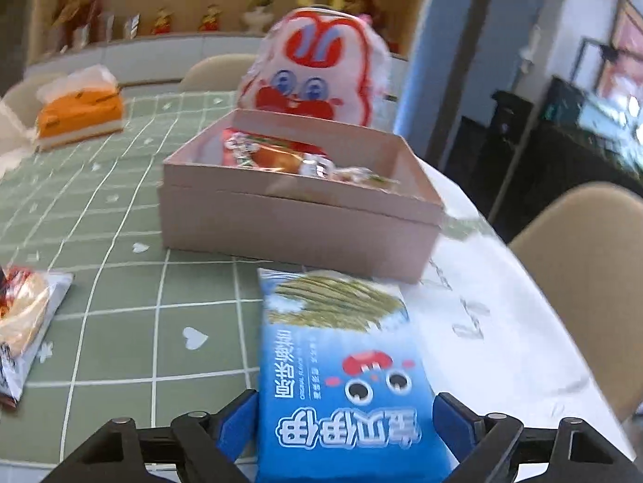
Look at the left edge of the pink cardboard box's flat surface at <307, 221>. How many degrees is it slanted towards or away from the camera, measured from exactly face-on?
Away by 3°
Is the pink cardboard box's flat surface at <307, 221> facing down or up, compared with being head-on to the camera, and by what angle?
Down by 24°
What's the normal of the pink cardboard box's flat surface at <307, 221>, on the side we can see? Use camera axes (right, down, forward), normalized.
[-0.02, 0.46, -0.89]
